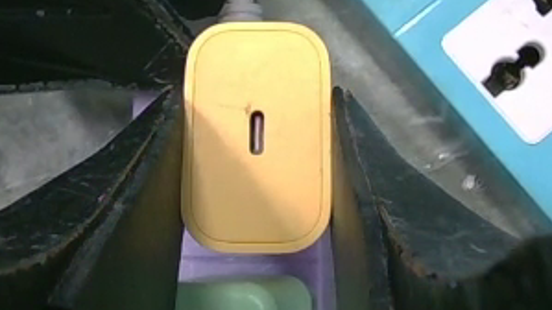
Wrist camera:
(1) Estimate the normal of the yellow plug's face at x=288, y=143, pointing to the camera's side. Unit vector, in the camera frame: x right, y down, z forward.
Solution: [-0.05, -0.13, -0.99]
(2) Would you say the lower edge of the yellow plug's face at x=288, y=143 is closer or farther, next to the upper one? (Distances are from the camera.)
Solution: Closer.
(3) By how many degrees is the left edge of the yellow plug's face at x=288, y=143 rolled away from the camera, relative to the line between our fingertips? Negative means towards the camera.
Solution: 2
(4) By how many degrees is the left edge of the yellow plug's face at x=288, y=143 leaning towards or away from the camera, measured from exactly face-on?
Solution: 2° away.
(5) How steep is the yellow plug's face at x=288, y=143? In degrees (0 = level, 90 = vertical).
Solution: 8°.
